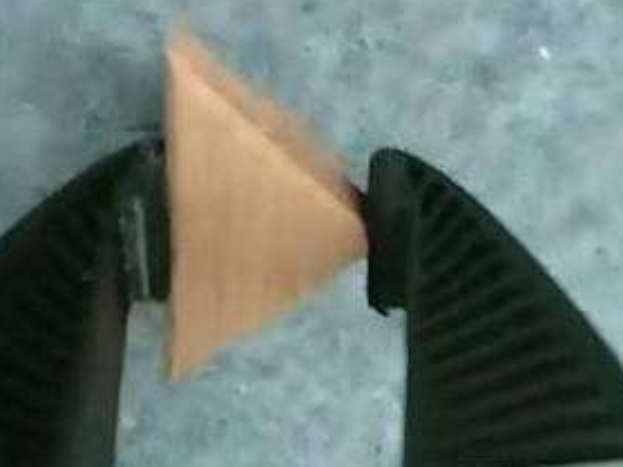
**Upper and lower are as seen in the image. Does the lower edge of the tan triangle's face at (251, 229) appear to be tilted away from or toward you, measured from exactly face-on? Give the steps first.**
Normal (right, down, forward): x=0.03, y=0.52, z=-0.85
Result: Away.

